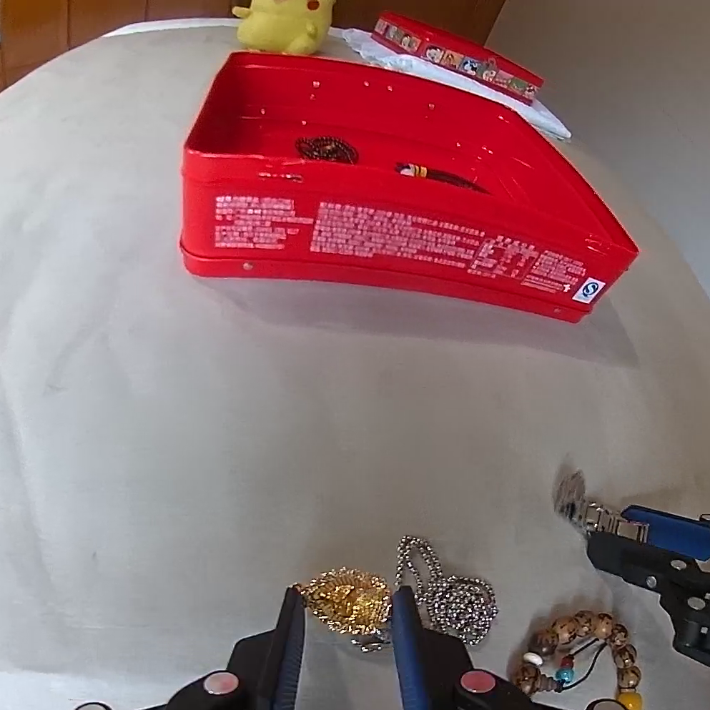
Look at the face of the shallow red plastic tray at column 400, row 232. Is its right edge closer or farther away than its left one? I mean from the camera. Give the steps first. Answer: Normal (right, down, forward): x=0.13, y=0.77, z=-0.62
Result: Farther away.
